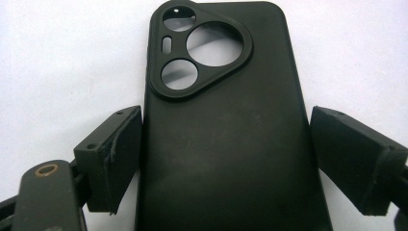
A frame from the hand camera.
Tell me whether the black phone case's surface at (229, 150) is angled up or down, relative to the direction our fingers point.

up

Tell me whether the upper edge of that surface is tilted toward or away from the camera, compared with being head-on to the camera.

away

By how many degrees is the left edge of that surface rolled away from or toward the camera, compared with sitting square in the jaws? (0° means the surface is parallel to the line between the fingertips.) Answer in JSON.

{"direction": "away", "degrees": 1}

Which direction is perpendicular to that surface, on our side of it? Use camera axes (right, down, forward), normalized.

[-0.01, -0.34, -0.94]

